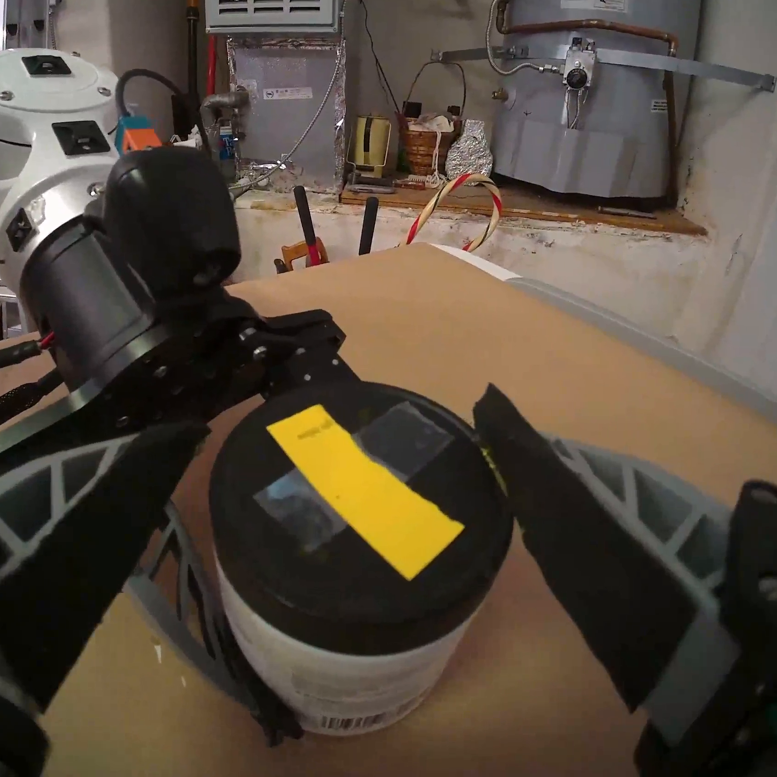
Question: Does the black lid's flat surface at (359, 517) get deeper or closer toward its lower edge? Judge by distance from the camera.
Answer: Closer

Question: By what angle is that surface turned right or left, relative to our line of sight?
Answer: Right by 7 deg

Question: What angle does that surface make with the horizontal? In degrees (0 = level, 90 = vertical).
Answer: 6 deg

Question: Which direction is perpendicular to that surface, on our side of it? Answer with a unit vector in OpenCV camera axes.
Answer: (0.14, -0.70, -0.70)

